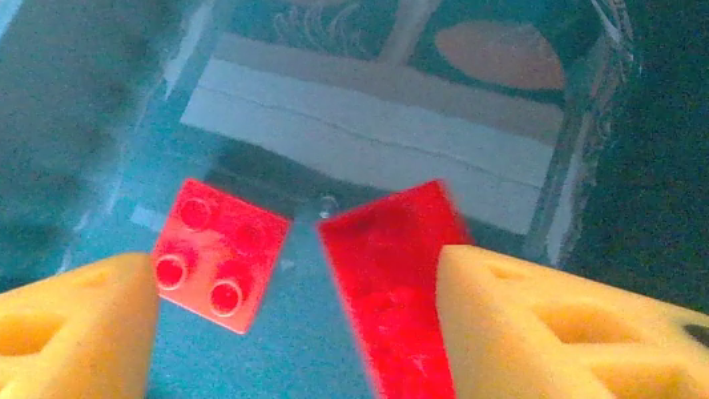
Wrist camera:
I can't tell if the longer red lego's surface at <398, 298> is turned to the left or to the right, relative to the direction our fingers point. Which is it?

Left.

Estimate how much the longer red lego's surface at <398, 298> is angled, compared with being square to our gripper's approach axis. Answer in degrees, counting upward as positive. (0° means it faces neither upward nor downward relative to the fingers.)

43

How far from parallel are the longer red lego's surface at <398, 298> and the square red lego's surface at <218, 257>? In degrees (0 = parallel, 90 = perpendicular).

6 degrees.

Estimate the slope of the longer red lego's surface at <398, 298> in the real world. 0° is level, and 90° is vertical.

5 degrees.

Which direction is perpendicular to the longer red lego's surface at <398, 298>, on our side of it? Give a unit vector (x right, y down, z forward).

x=-0.04, y=-0.07, z=-1.00

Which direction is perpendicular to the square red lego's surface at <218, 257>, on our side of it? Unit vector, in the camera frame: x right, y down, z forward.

x=0.06, y=-0.04, z=-1.00

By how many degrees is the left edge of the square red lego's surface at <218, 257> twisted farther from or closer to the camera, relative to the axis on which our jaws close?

Farther by 3 degrees.

